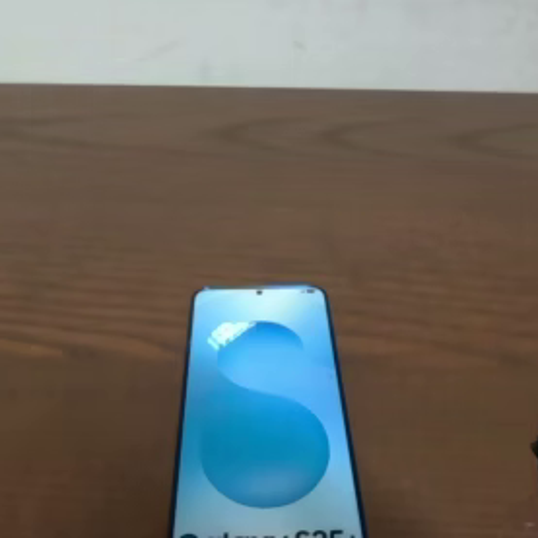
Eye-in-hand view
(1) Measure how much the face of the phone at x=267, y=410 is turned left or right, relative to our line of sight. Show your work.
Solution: Normal (right, down, forward): x=0.01, y=-0.76, z=-0.65
Result: 1° right
